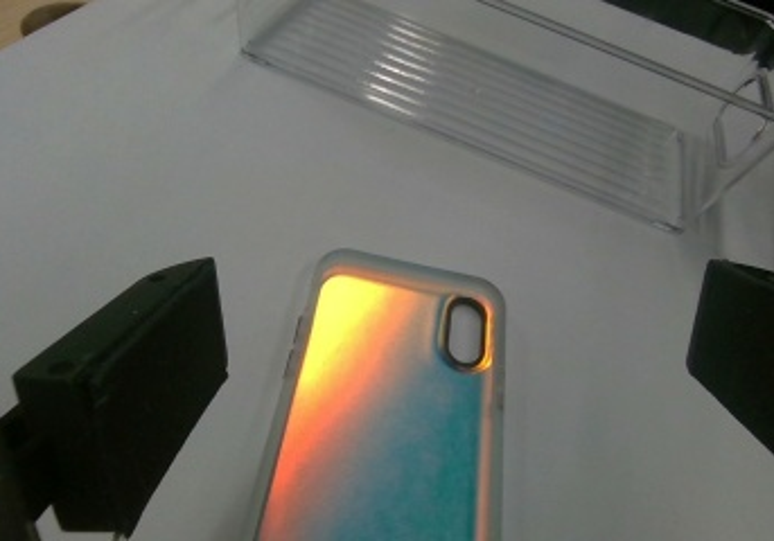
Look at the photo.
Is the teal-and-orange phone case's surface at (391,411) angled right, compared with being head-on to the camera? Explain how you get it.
Normal (right, down, forward): x=0.17, y=-0.54, z=-0.82
Result: Yes
